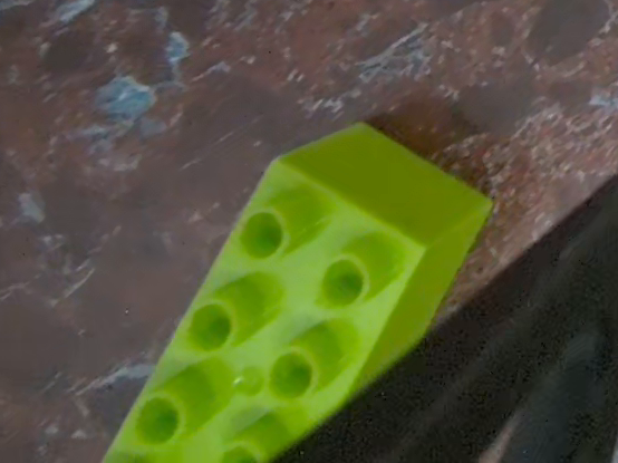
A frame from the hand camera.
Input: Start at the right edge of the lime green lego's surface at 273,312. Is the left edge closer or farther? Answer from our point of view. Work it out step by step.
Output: Normal (right, down, forward): x=-0.60, y=0.29, z=-0.75
Result: farther
